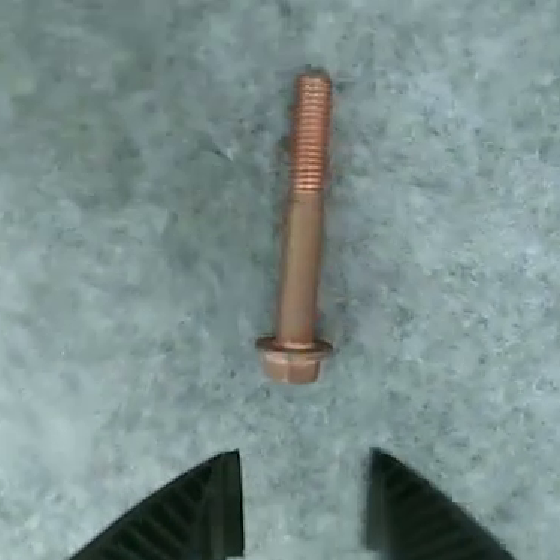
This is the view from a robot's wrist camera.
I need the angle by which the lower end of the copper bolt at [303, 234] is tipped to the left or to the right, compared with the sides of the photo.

4° to the left

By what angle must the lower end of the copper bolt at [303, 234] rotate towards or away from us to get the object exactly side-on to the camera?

Turn it 5° towards us

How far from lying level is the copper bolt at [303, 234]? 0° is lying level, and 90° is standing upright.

3°

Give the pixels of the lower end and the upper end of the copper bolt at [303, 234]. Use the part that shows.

[292, 383] and [314, 70]

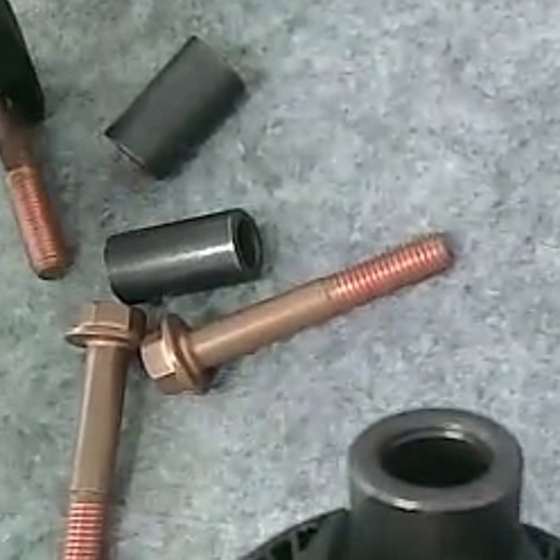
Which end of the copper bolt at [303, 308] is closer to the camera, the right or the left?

The right end

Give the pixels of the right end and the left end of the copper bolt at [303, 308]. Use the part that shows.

[452, 247] and [147, 372]

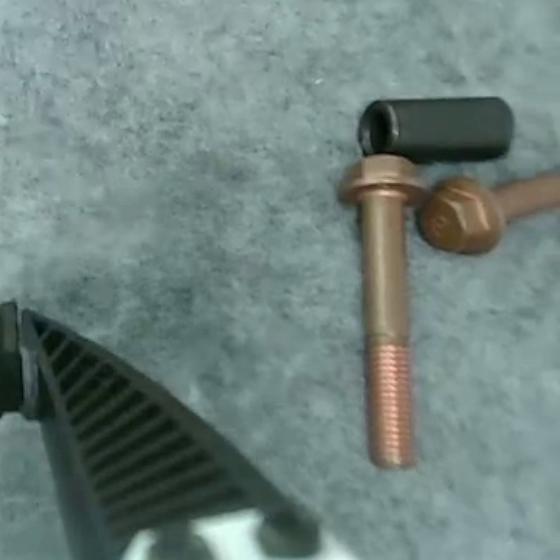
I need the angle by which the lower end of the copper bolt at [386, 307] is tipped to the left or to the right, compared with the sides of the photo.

3° to the right

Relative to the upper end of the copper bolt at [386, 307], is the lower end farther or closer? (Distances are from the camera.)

Closer

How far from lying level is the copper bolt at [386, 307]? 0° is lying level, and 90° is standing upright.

5°

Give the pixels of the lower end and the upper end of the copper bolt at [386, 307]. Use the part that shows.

[394, 468] and [378, 155]

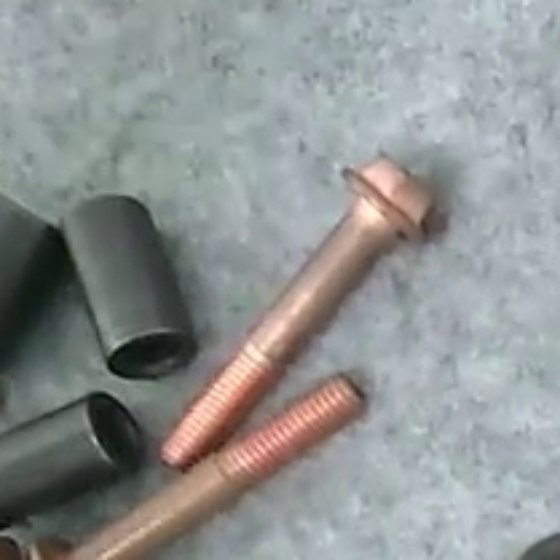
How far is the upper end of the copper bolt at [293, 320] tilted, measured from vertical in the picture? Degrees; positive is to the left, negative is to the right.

-40

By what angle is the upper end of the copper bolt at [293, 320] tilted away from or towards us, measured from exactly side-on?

7° towards us

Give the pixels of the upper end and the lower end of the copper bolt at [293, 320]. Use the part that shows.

[413, 176] and [170, 467]

